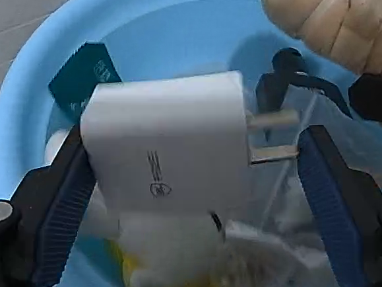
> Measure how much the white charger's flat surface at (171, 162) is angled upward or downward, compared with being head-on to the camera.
down by 38°
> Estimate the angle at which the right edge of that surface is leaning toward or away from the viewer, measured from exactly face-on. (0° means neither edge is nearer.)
toward by 4°
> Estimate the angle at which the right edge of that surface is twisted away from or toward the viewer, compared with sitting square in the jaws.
0°
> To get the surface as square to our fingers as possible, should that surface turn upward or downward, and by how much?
turn it up by 4°
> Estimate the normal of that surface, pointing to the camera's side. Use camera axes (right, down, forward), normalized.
[-0.01, 0.58, -0.82]
